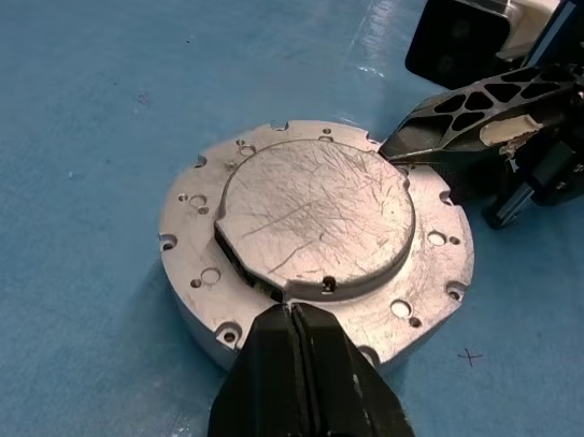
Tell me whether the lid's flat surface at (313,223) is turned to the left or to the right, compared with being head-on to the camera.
Right
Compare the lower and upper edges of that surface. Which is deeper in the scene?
Upper
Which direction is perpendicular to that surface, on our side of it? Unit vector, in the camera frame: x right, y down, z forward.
[0.16, -0.66, -0.73]
